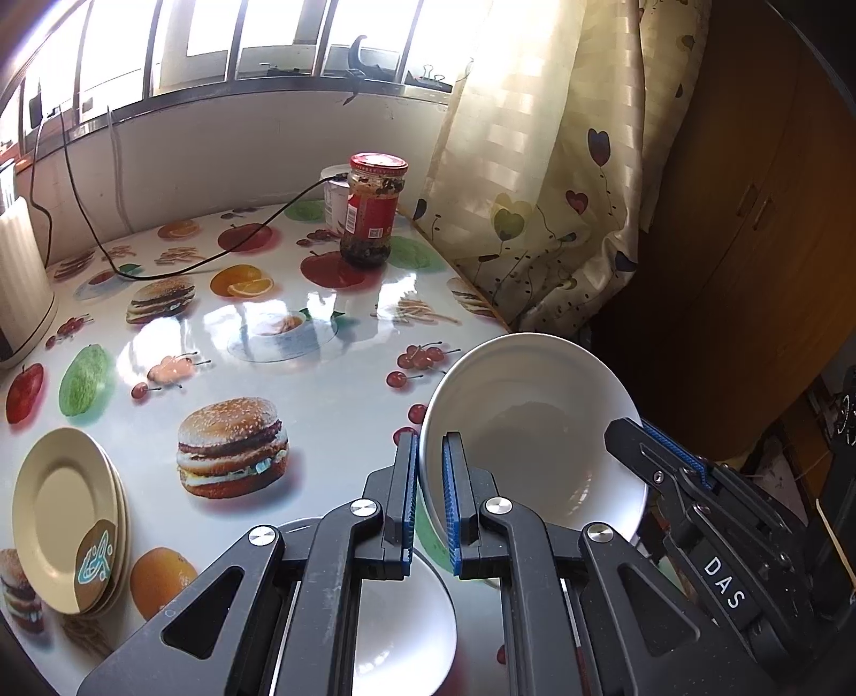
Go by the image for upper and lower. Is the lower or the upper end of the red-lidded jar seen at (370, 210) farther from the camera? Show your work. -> Ends: lower (361, 268); upper (381, 153)
Axis, upper to lower (right, down, forward): (-0.23, 0.69, 0.69)
Result: Lower
